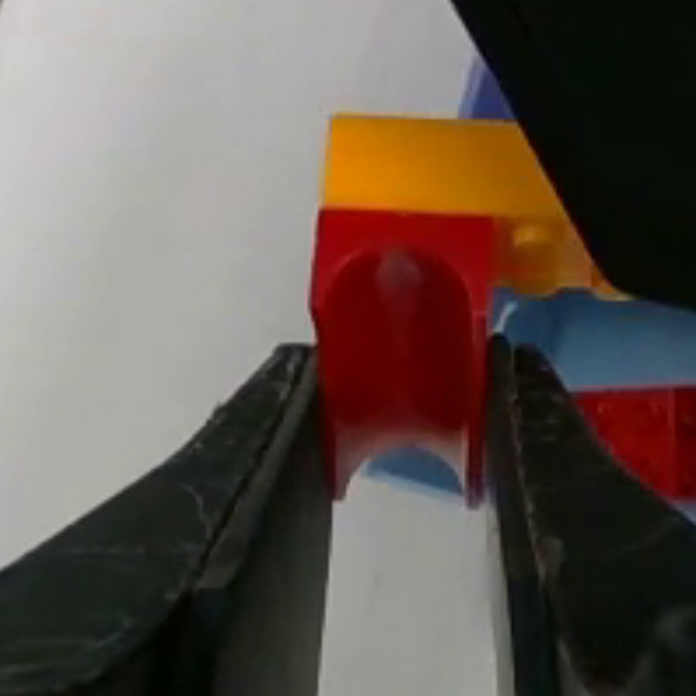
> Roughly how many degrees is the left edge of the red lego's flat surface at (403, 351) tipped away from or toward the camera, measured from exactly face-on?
away from the camera by 1°
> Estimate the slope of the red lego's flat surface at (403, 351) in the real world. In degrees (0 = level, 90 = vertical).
55°
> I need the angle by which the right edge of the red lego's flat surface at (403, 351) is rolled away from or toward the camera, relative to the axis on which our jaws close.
away from the camera by 1°
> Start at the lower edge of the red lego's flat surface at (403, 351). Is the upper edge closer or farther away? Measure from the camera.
closer
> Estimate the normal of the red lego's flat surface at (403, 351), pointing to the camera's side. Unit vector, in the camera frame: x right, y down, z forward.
x=-0.05, y=0.60, z=-0.80
